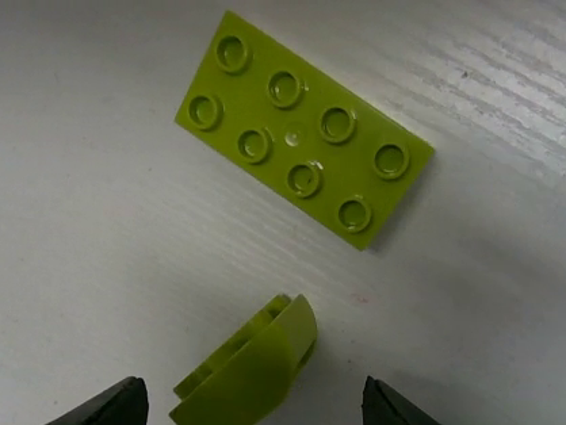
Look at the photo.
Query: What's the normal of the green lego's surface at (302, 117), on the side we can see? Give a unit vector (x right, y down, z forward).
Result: [-0.29, 0.14, -0.95]
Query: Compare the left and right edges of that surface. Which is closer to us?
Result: the right edge
